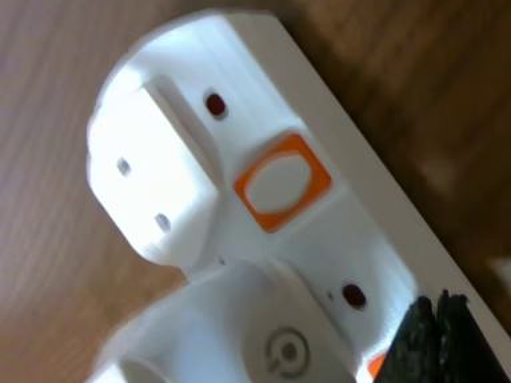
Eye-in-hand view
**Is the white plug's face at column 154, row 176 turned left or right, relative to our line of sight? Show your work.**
Normal (right, down, forward): [-0.70, 0.31, -0.64]
Result: left

